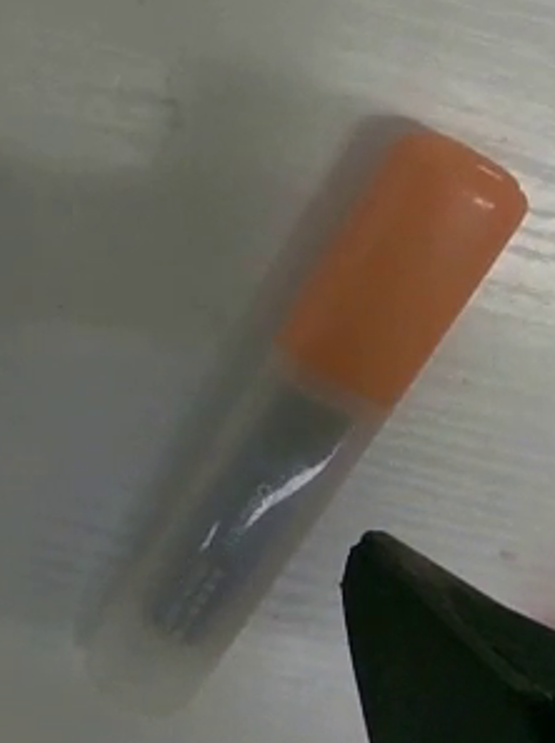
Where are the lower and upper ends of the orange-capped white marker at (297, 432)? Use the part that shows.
(125, 702) and (474, 151)
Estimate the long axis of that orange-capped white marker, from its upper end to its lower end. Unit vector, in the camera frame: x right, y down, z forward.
x=-0.48, y=0.81, z=0.35
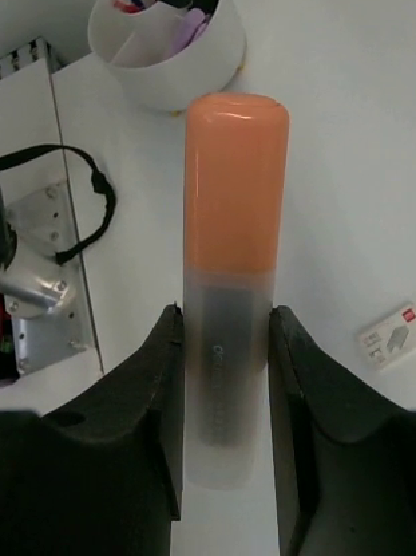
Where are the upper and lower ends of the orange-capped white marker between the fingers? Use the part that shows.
(238, 93) and (218, 488)
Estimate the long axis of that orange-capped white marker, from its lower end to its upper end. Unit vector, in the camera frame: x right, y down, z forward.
x=0.03, y=-0.91, z=-0.42
